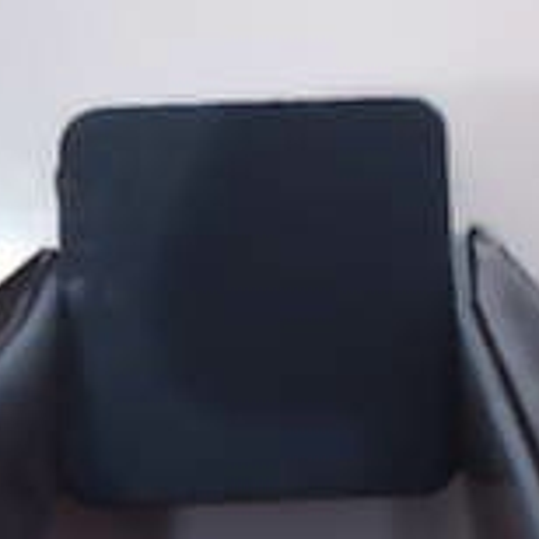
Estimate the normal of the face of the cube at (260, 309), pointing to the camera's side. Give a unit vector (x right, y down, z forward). (-0.07, 0.01, -1.00)
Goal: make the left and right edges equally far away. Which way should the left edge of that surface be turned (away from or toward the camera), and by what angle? turn it toward the camera by 4°
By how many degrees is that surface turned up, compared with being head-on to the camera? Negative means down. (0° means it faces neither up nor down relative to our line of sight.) -2
